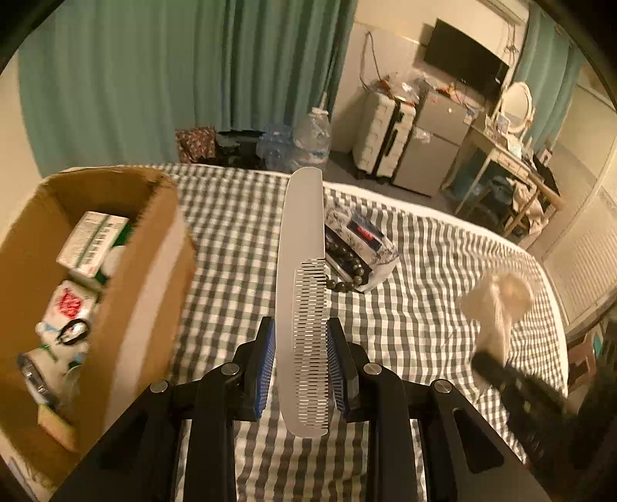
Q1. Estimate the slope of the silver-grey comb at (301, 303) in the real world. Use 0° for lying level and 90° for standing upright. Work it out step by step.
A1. Ends: lower (302, 439); upper (300, 166)
Axis, upper to lower (right, down, forward): x=0.02, y=0.92, z=-0.38
Up: x=0.16, y=-0.62, z=-0.77
Result: 16°

